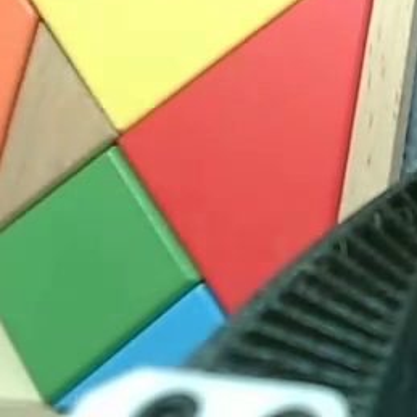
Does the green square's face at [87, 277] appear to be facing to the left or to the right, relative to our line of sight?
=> to the left
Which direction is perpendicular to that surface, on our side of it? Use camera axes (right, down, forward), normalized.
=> x=-0.43, y=-0.11, z=-0.89
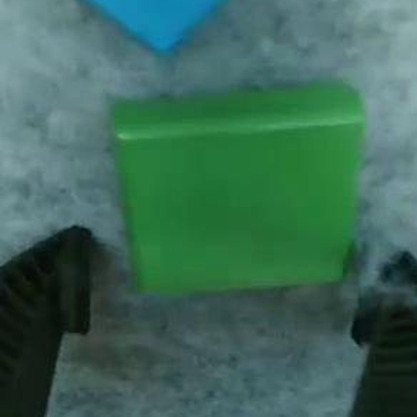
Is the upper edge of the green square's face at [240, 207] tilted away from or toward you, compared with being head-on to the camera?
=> toward me
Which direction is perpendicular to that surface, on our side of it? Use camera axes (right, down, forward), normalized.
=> x=0.05, y=0.66, z=-0.75
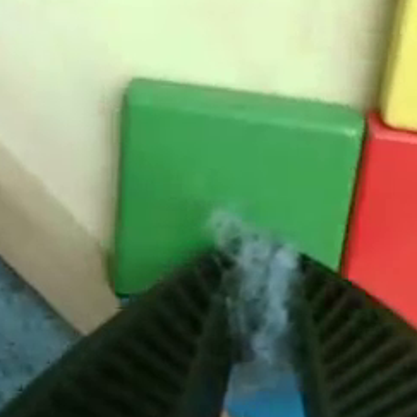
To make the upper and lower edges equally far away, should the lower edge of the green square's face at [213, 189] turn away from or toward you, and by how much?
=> turn it 33° toward me
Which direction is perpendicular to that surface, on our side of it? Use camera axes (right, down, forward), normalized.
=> x=-0.17, y=0.55, z=-0.82
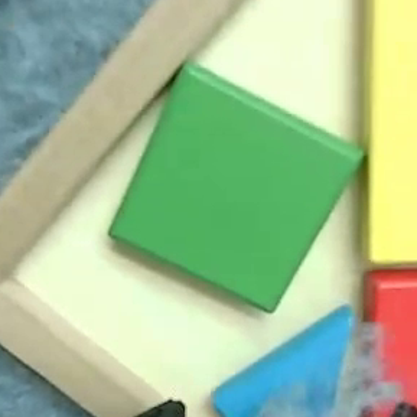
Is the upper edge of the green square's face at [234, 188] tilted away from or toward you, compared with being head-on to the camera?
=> toward me
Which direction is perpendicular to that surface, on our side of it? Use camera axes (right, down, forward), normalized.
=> x=-0.07, y=0.20, z=-0.98
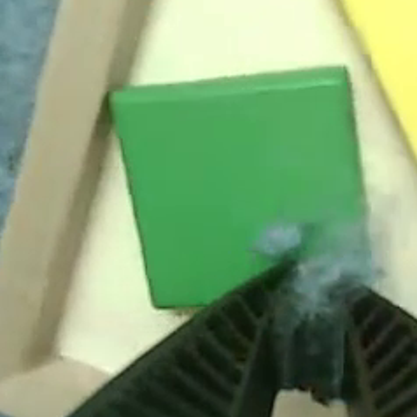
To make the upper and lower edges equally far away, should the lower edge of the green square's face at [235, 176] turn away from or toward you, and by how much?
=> turn it 16° toward me
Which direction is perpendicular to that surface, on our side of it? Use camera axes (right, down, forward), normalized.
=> x=-0.26, y=0.30, z=-0.92
